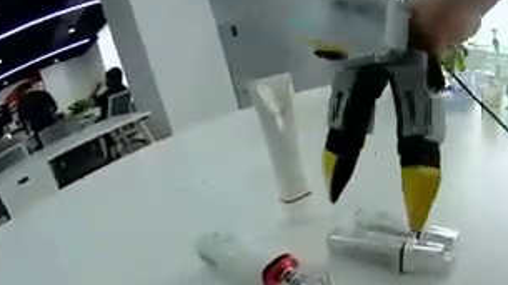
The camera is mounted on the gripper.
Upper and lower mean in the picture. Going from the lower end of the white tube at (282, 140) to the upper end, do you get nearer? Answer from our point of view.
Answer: yep
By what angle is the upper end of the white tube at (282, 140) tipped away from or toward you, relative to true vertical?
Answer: 2 degrees away
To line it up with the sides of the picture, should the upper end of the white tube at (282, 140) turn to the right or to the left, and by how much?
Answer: turn it 14 degrees right
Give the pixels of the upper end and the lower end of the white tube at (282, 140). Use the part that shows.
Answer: (265, 77) and (296, 202)
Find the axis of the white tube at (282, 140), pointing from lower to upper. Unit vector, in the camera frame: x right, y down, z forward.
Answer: [-0.25, -0.94, -0.22]
